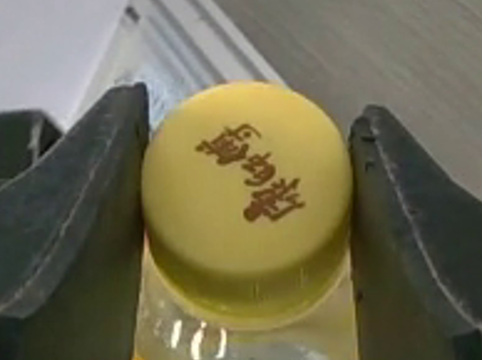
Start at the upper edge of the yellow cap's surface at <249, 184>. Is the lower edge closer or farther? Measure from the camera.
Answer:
Closer
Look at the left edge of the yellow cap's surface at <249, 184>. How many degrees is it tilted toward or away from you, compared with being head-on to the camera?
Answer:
Toward by 1 degree
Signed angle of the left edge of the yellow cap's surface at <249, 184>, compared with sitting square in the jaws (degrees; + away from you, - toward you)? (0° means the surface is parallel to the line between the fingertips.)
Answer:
-1
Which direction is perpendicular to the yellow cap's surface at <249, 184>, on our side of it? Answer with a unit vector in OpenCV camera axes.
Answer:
x=0.00, y=-0.36, z=-0.93
